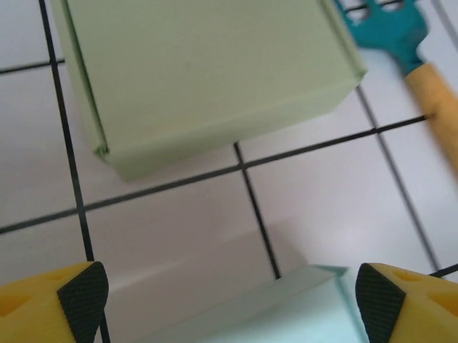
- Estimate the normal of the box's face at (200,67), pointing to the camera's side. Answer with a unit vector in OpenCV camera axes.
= (0.11, -0.24, -0.97)
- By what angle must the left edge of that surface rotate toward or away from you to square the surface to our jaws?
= turn it 7 degrees away from me
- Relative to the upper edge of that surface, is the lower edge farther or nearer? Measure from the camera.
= nearer
